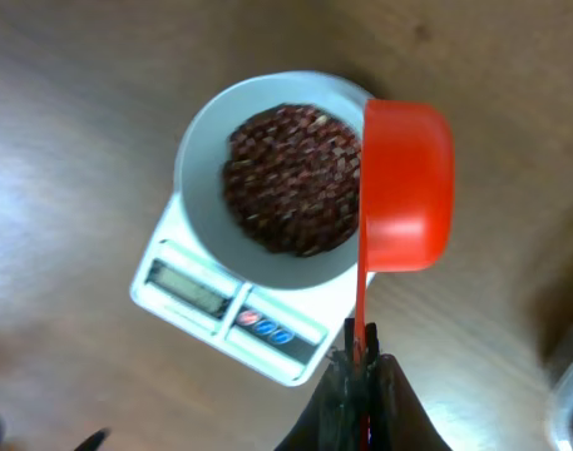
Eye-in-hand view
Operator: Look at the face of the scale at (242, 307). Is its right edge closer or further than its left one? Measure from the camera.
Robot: Closer
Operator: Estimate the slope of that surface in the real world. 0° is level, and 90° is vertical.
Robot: 6 deg
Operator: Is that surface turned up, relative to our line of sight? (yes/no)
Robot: No
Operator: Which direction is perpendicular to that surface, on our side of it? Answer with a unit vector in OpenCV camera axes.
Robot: [-0.28, 0.26, -0.92]
